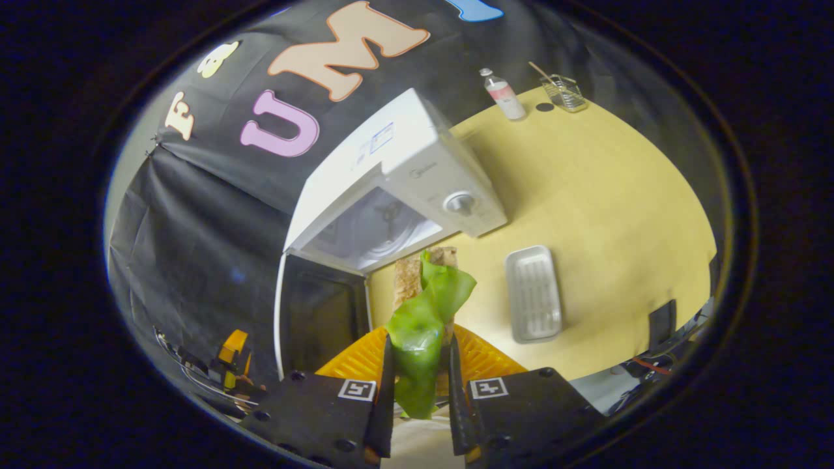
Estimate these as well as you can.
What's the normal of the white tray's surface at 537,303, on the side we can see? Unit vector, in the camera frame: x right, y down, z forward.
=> (-0.58, -0.30, -0.76)
